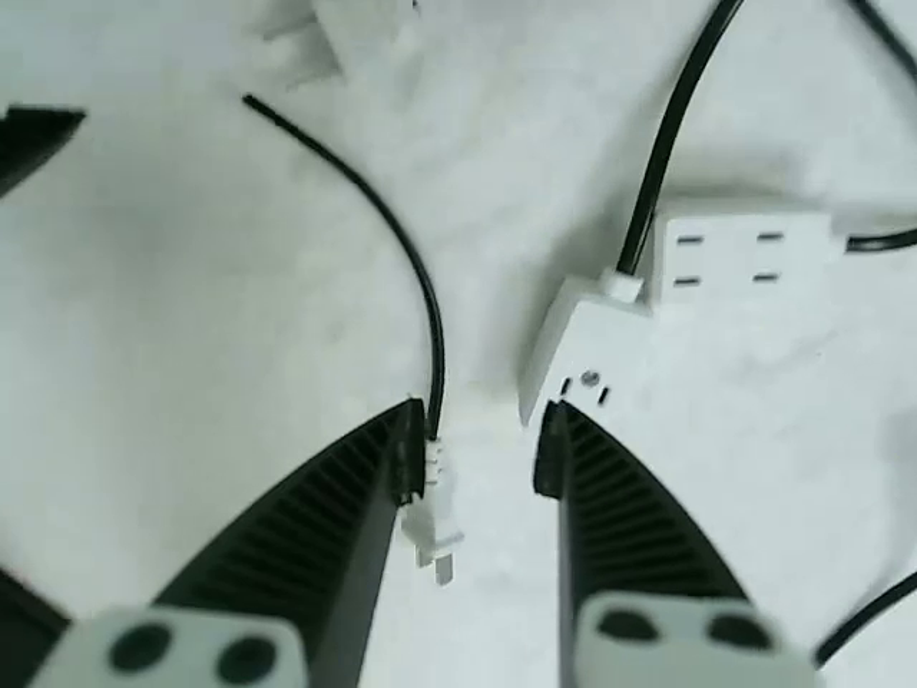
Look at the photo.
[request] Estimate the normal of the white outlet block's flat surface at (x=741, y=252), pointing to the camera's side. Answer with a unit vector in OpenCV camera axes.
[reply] (0.03, 0.45, -0.89)
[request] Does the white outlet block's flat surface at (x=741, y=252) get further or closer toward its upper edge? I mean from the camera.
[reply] Closer.
